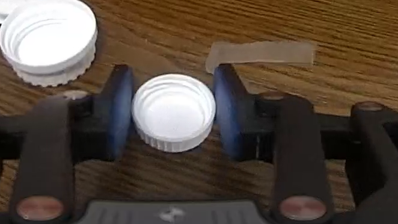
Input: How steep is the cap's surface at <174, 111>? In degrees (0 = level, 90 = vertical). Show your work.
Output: Normal (right, down, forward): x=0.03, y=-0.49, z=-0.87
Up: x=0.03, y=-0.58, z=-0.82
Result: 6 deg
